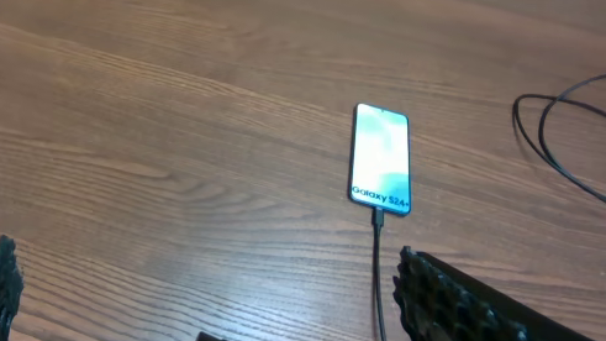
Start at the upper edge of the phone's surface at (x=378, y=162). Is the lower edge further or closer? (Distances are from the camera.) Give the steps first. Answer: Normal (right, down, forward): (0.27, -0.49, -0.83)
Result: Closer
